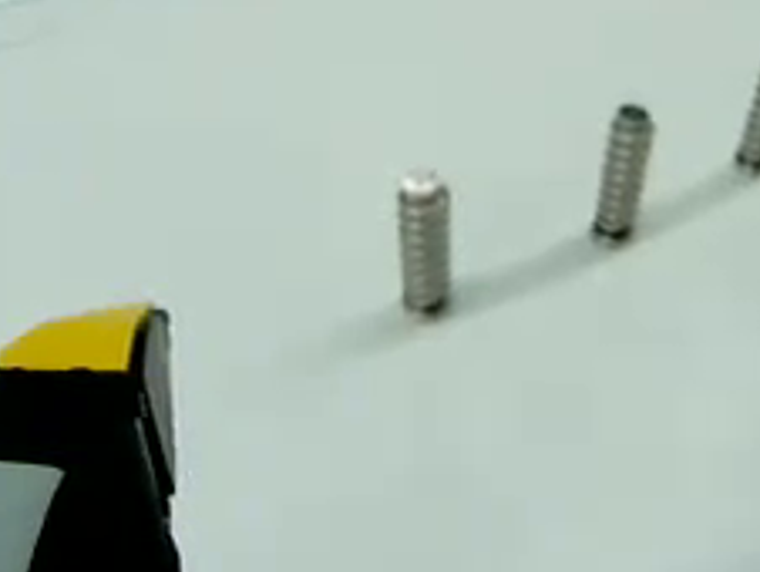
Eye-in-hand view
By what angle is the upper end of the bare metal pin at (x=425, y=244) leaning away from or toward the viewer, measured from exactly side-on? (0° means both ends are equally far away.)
47 degrees toward
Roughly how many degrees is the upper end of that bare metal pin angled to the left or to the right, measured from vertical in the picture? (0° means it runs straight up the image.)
2 degrees left
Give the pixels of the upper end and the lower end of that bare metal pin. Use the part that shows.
(x=422, y=173) and (x=428, y=314)
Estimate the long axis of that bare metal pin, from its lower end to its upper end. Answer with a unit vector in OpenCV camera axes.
[-0.06, -0.65, -0.76]
